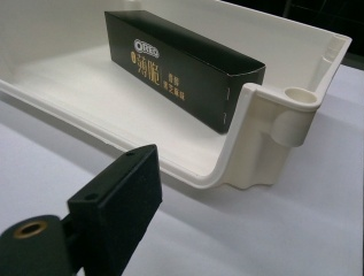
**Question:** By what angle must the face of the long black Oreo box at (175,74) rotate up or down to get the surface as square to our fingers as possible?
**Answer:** Turn it up by 11°.

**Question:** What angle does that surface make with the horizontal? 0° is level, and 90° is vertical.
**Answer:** 90°.

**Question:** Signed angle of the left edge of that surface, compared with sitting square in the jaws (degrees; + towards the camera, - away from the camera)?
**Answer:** -40

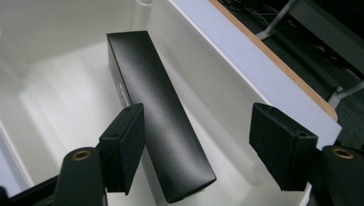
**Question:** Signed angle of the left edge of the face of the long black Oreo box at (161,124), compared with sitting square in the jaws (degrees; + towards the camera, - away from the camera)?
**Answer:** 14

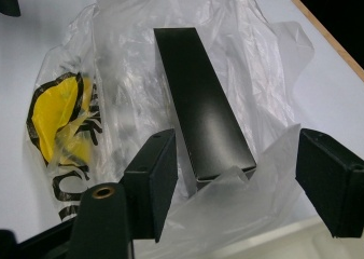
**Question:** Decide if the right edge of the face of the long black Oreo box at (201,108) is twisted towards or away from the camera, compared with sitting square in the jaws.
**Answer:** Away from the camera.

